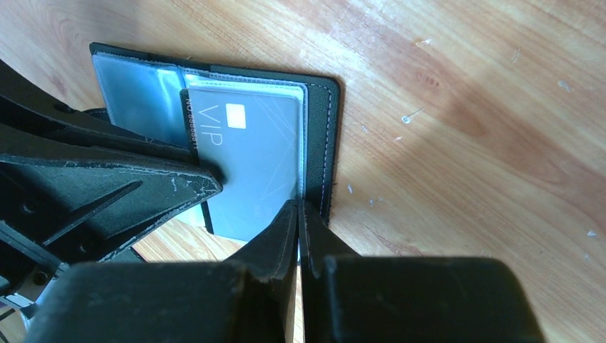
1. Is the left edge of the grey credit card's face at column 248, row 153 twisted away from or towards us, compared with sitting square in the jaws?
away
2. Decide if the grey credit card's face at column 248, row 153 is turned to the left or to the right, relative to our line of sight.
left
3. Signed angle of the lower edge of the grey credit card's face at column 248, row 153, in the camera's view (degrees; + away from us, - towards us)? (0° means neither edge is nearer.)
30
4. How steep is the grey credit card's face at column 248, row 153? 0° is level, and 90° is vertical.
12°
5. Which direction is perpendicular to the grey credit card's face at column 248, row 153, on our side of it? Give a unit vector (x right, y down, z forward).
[-0.30, 0.49, -0.82]
